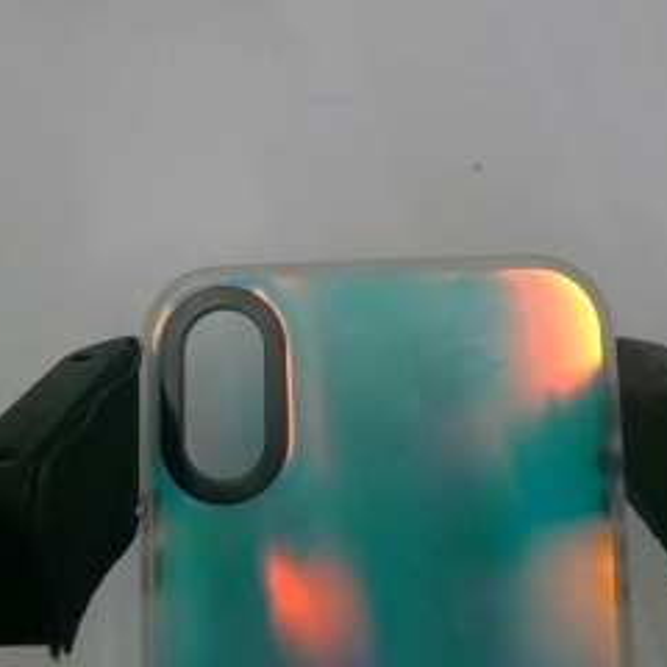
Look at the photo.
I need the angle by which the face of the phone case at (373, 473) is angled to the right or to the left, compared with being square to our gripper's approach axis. right by 2 deg
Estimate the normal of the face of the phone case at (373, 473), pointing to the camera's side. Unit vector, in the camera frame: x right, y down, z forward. [0.06, -0.12, -0.99]
